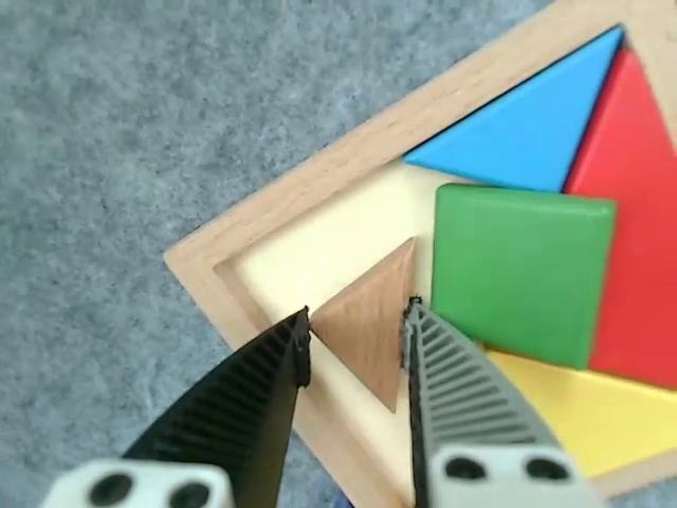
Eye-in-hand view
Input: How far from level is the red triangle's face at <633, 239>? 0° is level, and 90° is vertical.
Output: 2 degrees
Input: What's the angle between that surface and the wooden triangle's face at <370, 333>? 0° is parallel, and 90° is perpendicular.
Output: 3 degrees
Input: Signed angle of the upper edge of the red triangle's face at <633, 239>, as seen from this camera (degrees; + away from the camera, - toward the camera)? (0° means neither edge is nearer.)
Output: -21
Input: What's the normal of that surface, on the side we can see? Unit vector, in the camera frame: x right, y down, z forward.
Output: x=-0.07, y=0.34, z=-0.94
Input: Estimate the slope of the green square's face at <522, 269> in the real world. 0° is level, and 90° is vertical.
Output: 16 degrees
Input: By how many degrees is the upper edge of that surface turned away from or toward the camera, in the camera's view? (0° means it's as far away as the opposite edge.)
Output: 22 degrees toward the camera
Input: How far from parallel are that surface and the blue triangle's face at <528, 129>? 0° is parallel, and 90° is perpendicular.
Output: 16 degrees
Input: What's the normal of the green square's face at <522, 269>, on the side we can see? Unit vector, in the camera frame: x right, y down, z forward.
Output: x=-0.36, y=0.34, z=-0.87
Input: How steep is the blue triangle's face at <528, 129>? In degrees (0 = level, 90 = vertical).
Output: 2 degrees
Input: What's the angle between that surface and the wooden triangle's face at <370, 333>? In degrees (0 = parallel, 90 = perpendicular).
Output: 6 degrees
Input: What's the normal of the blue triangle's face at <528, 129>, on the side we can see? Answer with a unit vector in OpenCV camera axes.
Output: x=-0.10, y=0.32, z=-0.94
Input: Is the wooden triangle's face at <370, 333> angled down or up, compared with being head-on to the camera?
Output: down
